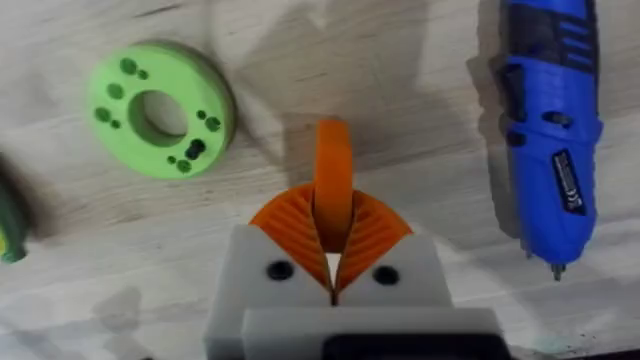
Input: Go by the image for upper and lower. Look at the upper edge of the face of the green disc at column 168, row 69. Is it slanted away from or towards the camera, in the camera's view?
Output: Towards the camera.
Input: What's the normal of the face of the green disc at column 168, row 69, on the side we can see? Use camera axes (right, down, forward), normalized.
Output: x=-0.02, y=0.47, z=-0.88
